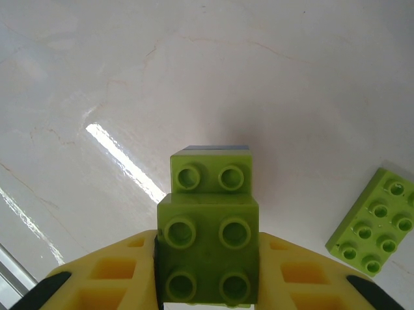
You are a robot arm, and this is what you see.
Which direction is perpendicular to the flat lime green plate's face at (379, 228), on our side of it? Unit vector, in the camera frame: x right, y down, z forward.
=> x=-0.18, y=0.10, z=-0.98
